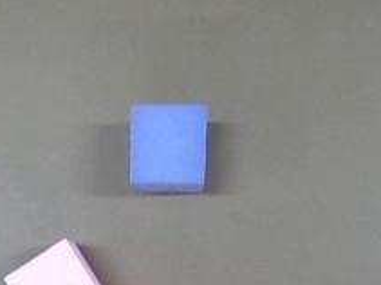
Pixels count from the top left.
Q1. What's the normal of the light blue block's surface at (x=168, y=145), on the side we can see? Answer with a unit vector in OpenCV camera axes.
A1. x=0.04, y=-0.18, z=-0.98

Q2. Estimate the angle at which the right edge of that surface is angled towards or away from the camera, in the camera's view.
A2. 0 degrees.

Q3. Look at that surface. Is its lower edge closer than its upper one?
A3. Yes.

